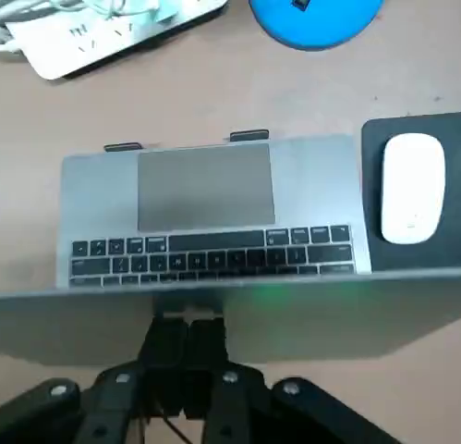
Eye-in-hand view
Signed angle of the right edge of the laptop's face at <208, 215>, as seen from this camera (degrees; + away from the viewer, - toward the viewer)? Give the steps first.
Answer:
Normal (right, down, forward): [-0.05, -0.16, -0.99]
Result: -7
